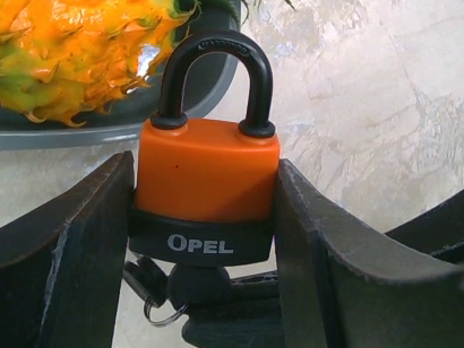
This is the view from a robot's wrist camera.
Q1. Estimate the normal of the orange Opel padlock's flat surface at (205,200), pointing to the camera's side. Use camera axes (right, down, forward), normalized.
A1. (0.00, 0.34, -0.94)

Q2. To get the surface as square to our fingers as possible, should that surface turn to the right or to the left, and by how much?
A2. Turn it 2° right.

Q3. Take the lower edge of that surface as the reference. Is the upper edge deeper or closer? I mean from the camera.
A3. Closer.

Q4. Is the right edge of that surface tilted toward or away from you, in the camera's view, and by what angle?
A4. 4° toward.

